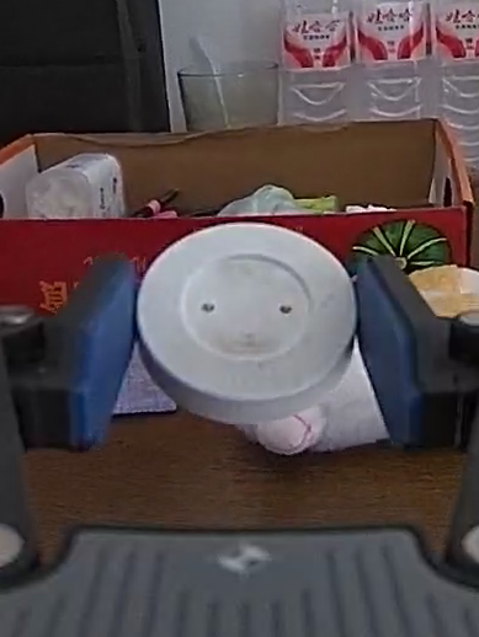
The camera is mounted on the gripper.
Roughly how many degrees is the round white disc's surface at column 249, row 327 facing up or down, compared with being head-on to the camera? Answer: 24° up.
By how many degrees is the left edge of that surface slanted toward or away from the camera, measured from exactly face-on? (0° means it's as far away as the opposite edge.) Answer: 5° away from the camera.
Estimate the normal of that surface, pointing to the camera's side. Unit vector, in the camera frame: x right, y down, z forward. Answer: [-0.09, -0.41, -0.91]
